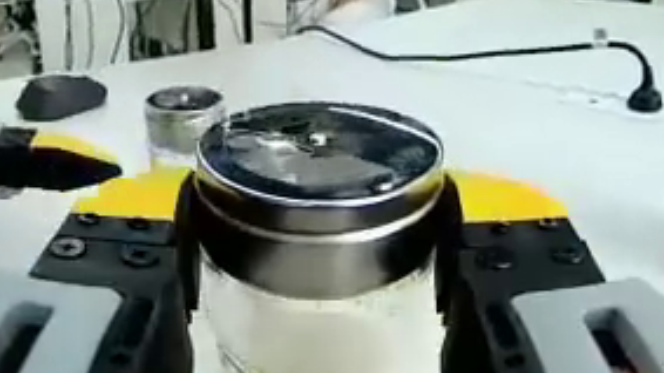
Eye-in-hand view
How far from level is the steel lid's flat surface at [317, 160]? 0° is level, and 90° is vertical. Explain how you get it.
Normal (right, down, forward): (0.01, -0.83, -0.56)
Up: (-0.01, -0.86, -0.51)
Result: 4 degrees
